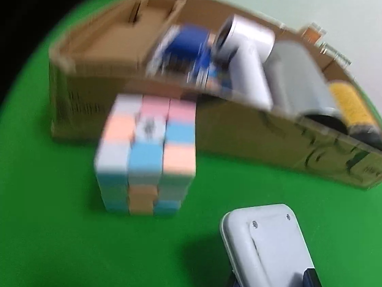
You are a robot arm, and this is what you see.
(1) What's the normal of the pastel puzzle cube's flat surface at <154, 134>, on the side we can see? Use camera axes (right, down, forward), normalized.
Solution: [0.24, -0.61, -0.75]
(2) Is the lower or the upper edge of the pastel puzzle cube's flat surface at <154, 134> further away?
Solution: upper
